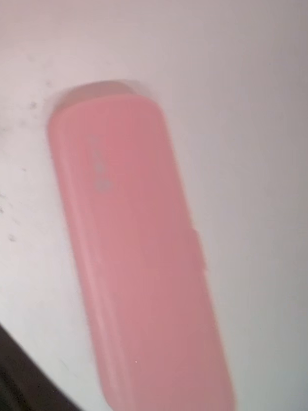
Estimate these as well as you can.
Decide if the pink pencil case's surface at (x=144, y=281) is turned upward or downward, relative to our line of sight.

downward

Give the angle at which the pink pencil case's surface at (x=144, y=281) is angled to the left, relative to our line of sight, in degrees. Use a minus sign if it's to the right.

-41

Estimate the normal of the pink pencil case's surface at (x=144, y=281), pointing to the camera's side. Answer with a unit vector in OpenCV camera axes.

[0.67, 0.10, -0.74]

